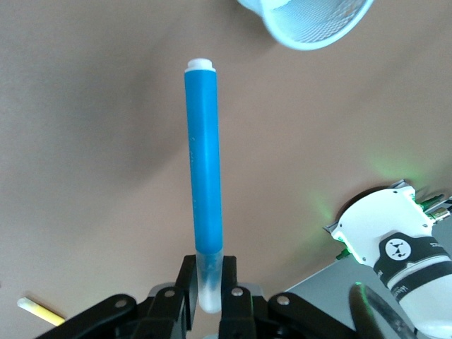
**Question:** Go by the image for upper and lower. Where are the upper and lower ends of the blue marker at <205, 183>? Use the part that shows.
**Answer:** <199, 58> and <212, 312>

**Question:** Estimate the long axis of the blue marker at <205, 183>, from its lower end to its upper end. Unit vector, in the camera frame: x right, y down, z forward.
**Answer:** (-0.03, -0.97, -0.24)

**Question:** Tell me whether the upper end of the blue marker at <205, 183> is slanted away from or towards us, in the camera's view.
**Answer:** towards us

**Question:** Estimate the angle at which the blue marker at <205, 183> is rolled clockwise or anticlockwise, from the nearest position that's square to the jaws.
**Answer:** anticlockwise by 1°

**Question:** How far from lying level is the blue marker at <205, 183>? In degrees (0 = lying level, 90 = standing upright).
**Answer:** 29°

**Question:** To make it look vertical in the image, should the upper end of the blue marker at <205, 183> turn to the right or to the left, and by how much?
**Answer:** turn it to the right by 3°

